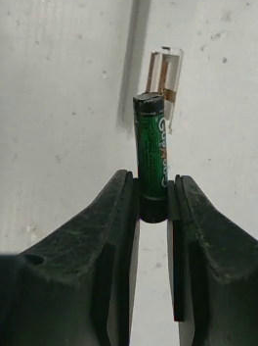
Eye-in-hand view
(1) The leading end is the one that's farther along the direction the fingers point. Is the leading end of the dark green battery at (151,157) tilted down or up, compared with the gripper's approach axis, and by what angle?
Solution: 59 degrees up.
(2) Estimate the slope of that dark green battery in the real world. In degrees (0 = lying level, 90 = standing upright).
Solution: 1 degree.
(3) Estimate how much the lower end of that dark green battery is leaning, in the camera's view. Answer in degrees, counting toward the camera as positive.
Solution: -24
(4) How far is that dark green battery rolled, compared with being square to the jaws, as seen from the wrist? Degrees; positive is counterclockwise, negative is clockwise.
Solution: 3
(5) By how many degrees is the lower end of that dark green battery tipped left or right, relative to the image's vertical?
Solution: 3 degrees right.
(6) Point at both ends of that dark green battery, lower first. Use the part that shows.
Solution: (155,222) and (148,93)
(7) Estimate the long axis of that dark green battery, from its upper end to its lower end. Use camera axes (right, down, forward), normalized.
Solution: [0.07, 0.90, 0.43]
